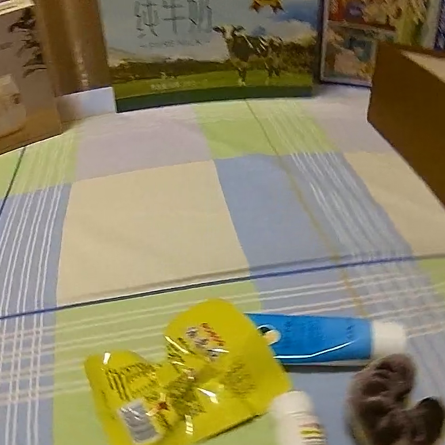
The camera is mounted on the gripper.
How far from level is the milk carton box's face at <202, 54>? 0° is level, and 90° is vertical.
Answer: 90°
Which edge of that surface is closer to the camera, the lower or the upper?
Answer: the upper edge
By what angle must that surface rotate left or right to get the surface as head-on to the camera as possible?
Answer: turn it left by 11°
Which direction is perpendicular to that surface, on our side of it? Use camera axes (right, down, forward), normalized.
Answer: [0.21, 0.60, -0.78]
